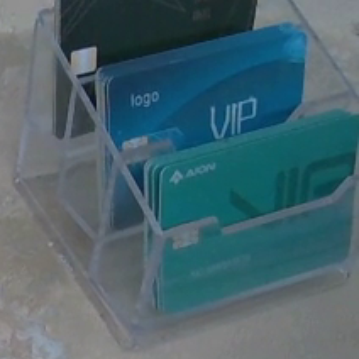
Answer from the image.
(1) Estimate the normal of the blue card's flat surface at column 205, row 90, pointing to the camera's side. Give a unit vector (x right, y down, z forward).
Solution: x=0.65, y=0.00, z=-0.76
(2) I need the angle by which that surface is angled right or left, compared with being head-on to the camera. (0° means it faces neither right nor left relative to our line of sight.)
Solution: right by 42 degrees
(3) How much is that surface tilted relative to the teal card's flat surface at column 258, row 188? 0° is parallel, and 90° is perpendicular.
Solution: 1 degree
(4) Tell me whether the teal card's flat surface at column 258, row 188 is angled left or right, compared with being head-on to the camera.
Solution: right
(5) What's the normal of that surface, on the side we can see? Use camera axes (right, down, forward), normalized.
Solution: x=0.67, y=0.00, z=-0.74
